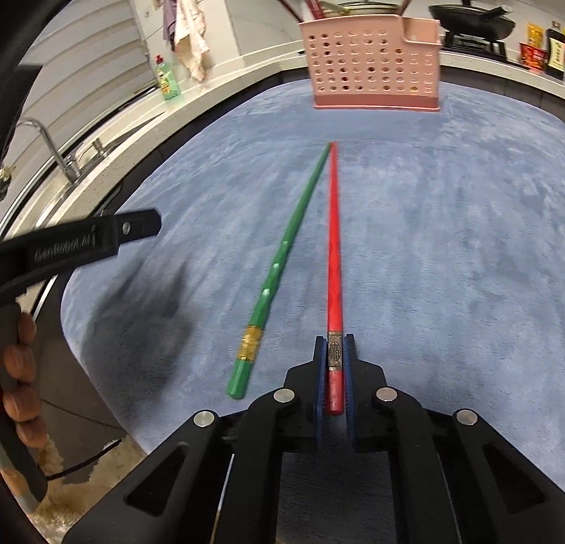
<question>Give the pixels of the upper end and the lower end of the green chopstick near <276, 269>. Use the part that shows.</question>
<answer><330, 143> and <233, 398></answer>
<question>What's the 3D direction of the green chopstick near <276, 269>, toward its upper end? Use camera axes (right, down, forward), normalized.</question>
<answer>[0.30, -0.81, 0.51]</answer>
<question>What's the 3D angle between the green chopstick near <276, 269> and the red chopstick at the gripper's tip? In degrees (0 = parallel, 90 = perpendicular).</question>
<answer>11 degrees.</answer>
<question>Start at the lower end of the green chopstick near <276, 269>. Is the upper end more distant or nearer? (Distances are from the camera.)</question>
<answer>More distant.</answer>
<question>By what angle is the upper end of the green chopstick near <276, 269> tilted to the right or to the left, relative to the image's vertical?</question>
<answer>Right by 21 degrees.</answer>
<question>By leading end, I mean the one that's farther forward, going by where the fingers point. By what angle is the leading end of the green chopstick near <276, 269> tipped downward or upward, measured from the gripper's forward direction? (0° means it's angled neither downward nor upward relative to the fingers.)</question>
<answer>Up by 43 degrees.</answer>
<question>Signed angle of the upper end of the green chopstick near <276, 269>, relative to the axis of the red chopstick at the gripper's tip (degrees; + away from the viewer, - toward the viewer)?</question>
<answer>-5</answer>
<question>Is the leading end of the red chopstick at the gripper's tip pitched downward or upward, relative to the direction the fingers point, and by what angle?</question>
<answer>Up by 41 degrees.</answer>
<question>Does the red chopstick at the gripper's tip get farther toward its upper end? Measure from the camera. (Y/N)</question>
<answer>Y</answer>
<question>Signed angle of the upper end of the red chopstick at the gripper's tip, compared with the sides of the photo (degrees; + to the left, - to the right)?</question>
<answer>0</answer>
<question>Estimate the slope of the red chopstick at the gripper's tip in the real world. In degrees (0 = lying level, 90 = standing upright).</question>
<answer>1 degree.</answer>
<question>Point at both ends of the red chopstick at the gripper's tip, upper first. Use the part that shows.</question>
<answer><334, 142> and <335, 414></answer>
